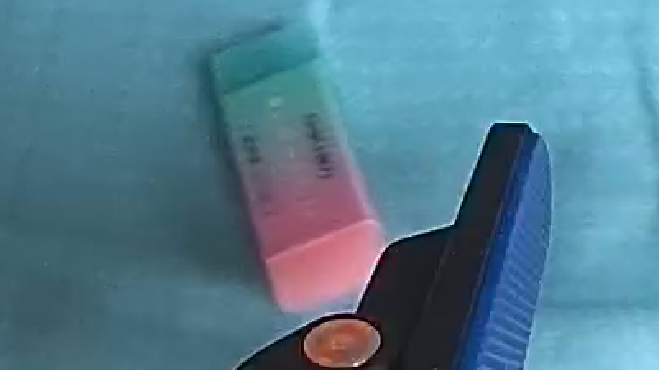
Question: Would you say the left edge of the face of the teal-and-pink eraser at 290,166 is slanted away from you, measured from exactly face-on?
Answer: Yes

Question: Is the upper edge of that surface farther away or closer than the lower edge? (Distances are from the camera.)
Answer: Farther away

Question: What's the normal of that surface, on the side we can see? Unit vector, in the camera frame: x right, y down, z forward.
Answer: [-0.35, -0.23, -0.91]

